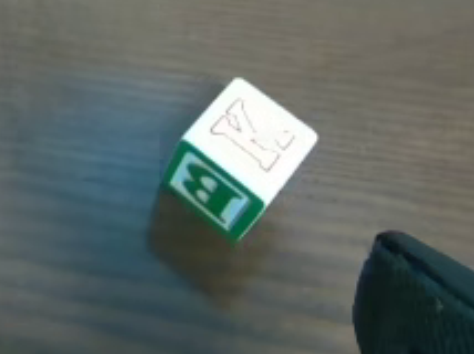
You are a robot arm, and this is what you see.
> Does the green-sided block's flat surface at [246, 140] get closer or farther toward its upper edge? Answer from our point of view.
farther
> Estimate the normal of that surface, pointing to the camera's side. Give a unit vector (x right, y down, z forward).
(0.31, -0.42, -0.85)
